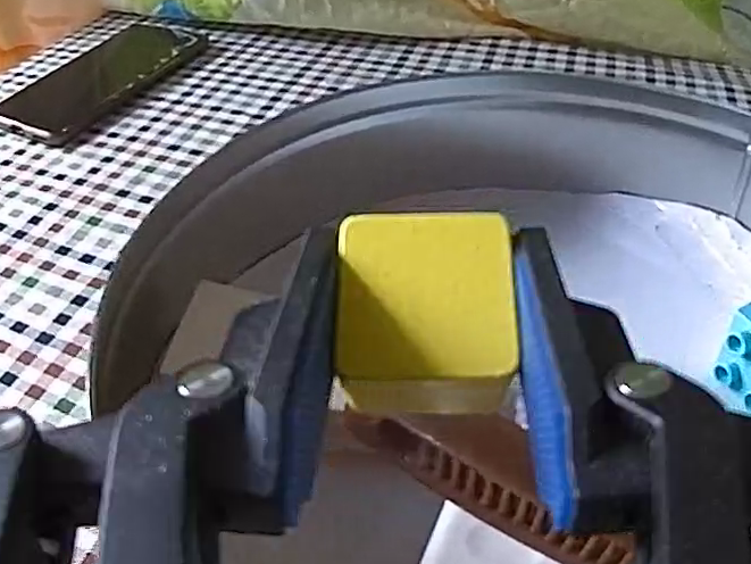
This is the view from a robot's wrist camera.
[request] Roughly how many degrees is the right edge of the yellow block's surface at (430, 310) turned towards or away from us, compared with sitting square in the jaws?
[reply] Towards by 3°.
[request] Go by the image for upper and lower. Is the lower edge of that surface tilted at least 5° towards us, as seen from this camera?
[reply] Yes.
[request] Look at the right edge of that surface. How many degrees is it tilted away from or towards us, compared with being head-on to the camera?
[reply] Towards by 2°.
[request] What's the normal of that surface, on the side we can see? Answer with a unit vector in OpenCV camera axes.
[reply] [-0.10, -0.36, -0.93]
